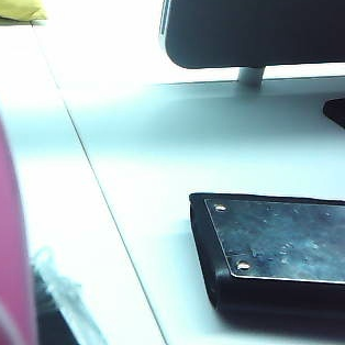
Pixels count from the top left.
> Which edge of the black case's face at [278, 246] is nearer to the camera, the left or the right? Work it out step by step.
Normal (right, down, forward): x=0.14, y=-0.79, z=-0.60
Result: Left.
